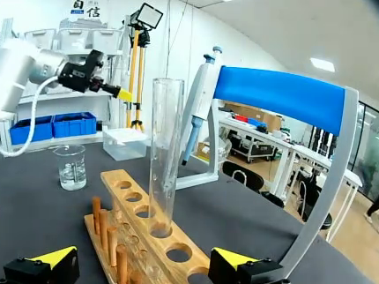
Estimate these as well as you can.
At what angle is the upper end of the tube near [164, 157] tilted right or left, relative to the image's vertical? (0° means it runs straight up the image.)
4 degrees right
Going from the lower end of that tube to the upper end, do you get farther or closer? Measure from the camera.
Closer
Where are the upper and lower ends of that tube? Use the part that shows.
[168, 78] and [157, 237]
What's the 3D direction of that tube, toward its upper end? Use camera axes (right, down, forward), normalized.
x=0.11, y=-0.96, z=-0.24
